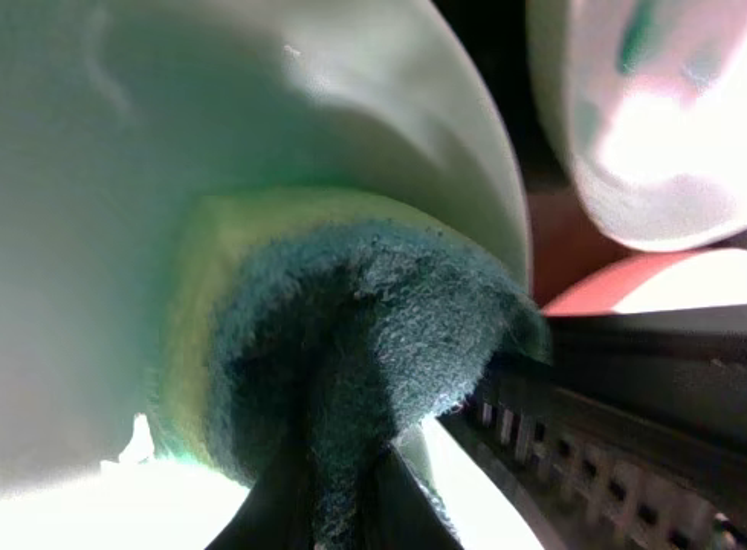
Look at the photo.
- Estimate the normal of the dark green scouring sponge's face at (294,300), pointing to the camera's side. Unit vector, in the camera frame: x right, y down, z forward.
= x=0.30, y=0.30, z=-0.90
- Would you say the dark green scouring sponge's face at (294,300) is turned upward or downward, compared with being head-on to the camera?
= Down.
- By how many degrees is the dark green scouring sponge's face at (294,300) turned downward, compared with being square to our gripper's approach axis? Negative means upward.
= -8
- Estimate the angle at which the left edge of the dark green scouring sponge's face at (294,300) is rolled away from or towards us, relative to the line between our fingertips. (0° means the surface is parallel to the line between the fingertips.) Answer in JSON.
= {"direction": "towards", "degrees": 13}
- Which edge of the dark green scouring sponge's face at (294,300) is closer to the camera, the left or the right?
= Left.
